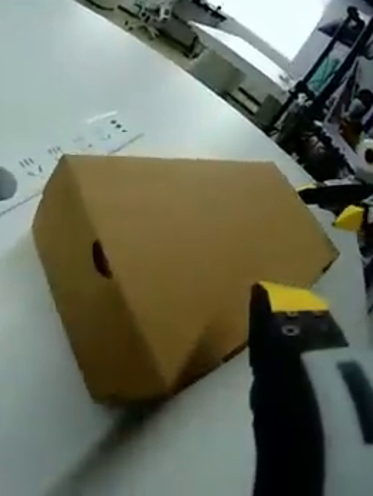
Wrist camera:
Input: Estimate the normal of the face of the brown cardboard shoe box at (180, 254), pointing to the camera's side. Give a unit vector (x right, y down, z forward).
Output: [0.55, -0.50, -0.67]
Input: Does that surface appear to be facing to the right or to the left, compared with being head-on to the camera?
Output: to the right
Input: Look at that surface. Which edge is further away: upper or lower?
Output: the upper edge
